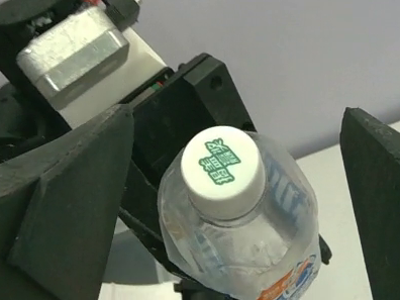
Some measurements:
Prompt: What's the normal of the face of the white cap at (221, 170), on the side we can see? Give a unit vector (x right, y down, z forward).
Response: x=-0.23, y=-0.32, z=-0.92

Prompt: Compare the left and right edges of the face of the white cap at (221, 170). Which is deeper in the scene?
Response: The left edge

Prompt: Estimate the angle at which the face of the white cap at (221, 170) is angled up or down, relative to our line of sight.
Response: Up by 17°

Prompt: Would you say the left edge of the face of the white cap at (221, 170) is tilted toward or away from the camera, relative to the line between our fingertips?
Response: Away from the camera

